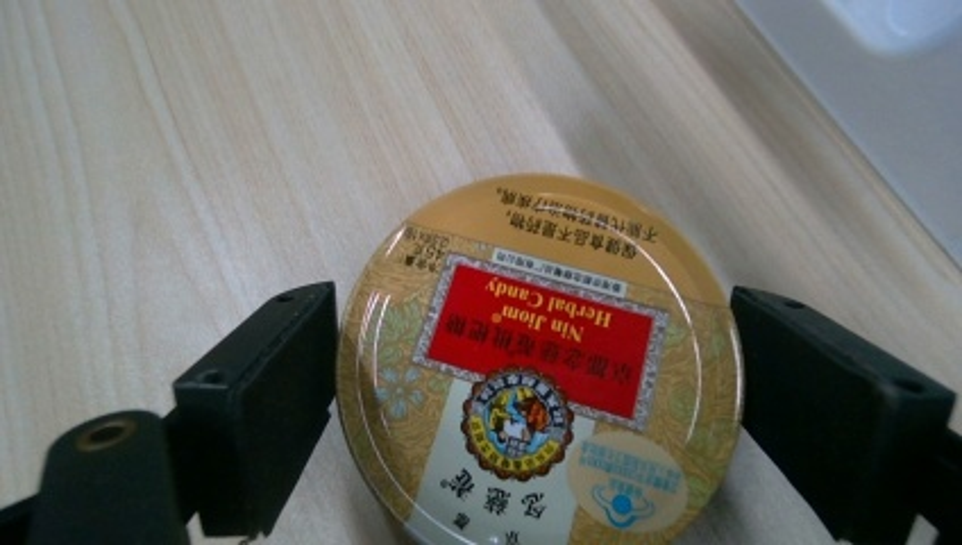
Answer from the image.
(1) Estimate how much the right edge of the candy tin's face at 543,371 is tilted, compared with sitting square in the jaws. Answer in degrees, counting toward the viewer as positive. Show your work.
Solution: Normal (right, down, forward): x=-0.03, y=-0.30, z=-0.95
Line between the fingertips: x=1.00, y=0.01, z=0.01
Result: 2
